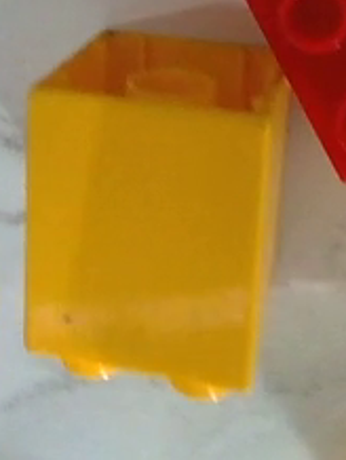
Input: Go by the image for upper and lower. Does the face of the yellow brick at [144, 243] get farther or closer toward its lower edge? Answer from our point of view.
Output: Farther
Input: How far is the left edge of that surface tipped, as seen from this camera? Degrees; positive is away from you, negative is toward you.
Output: 14
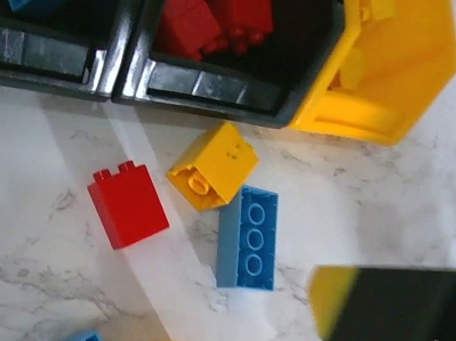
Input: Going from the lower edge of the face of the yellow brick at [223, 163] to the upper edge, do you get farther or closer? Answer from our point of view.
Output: Farther
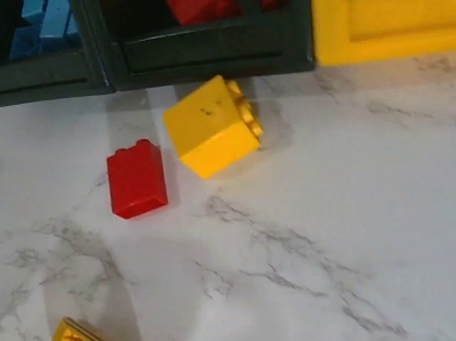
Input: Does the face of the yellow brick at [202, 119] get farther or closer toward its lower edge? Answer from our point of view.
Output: Closer
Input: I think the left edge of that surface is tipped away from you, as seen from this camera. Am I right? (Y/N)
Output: Y
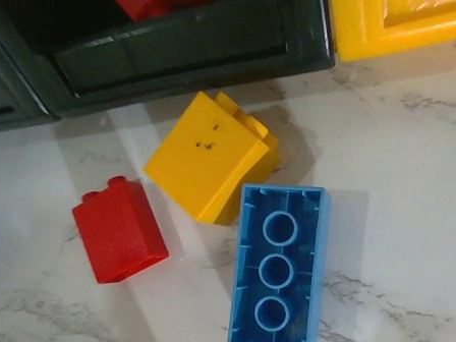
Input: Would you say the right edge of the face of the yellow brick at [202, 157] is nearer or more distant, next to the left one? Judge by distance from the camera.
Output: Nearer
